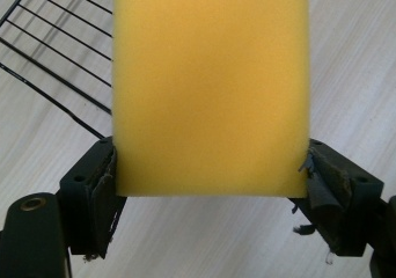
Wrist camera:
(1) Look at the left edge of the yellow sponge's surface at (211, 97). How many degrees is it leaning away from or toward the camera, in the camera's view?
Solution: 5 deg toward the camera
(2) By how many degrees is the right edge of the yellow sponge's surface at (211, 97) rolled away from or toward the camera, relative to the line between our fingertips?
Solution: 1 deg toward the camera
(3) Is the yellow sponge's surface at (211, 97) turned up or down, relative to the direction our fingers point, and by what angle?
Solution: 17 deg up
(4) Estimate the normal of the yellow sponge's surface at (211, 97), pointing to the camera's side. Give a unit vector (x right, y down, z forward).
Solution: x=0.03, y=0.02, z=-1.00
